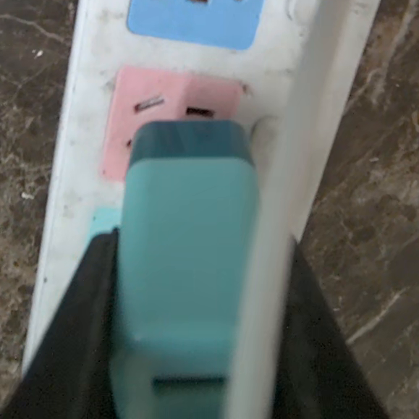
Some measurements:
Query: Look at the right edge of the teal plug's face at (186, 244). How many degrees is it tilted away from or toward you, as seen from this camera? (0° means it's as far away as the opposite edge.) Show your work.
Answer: Normal (right, down, forward): (0.03, -0.57, -0.82)
Result: 0°.
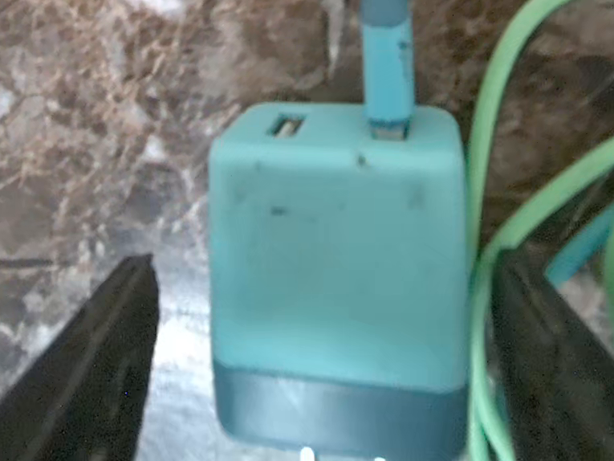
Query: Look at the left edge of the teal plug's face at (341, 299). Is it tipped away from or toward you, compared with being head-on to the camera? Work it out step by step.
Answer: Normal (right, down, forward): (-0.22, 0.44, -0.87)
Result: Away.
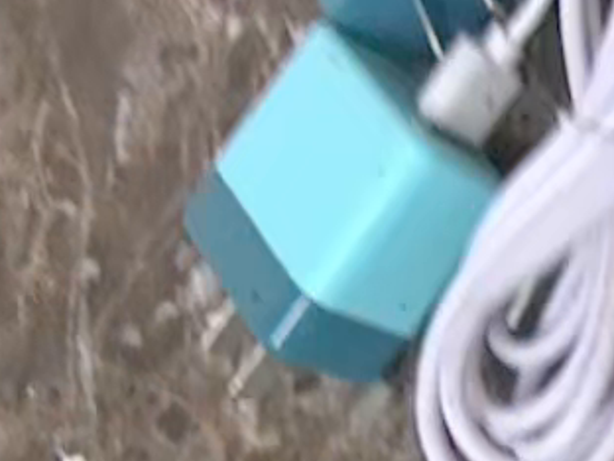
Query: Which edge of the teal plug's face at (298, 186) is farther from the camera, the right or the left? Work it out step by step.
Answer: Normal (right, down, forward): (-0.71, -0.31, -0.63)
Result: Left.
